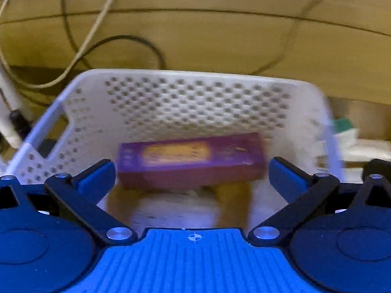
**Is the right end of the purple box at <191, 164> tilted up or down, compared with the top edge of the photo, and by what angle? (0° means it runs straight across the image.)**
5° up

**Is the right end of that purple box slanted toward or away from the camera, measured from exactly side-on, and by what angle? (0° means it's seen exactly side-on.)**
5° toward the camera

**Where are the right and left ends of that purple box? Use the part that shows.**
<265, 155> and <116, 168>

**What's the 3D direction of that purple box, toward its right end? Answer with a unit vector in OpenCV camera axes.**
(0.99, -0.09, -0.06)

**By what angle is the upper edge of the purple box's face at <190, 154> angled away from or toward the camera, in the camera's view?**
28° away from the camera

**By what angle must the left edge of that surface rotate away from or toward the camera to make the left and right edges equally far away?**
Turn it 7° toward the camera

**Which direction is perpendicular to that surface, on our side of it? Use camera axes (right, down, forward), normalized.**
(-0.08, -0.50, -0.86)

